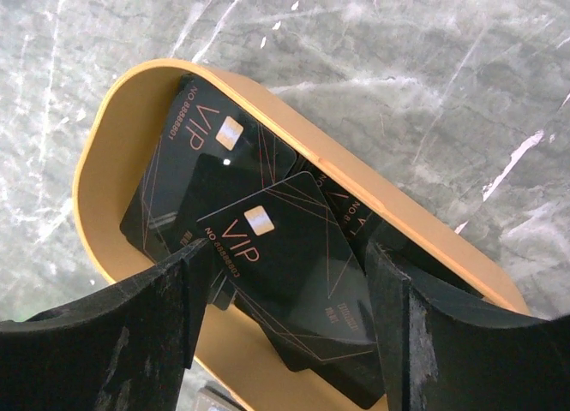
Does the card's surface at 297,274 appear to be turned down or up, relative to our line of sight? down
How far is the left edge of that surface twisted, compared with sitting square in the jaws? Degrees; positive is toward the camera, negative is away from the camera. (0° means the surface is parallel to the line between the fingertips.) -9
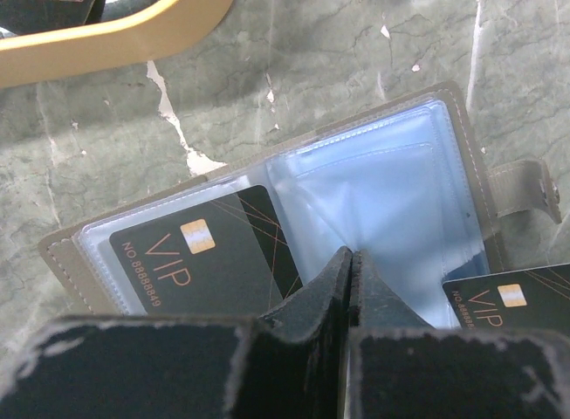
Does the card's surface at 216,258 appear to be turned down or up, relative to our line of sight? down
